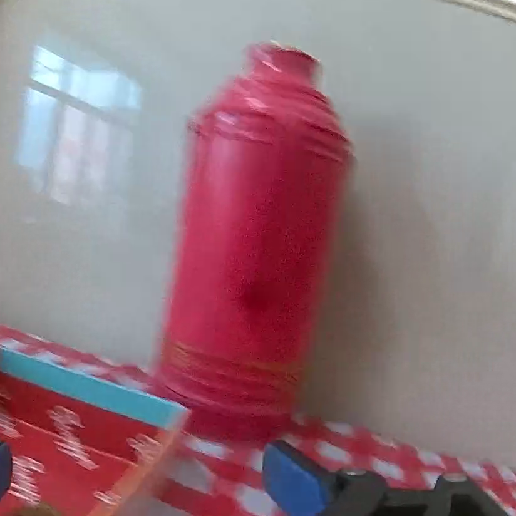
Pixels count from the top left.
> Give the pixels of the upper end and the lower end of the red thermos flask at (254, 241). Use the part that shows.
(281, 44) and (214, 438)
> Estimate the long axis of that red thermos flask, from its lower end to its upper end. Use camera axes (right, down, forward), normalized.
(0.18, -0.98, -0.05)
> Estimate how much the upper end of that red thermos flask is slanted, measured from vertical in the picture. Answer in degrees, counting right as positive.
10
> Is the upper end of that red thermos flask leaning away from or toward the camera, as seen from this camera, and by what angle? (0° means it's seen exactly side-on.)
toward by 1°
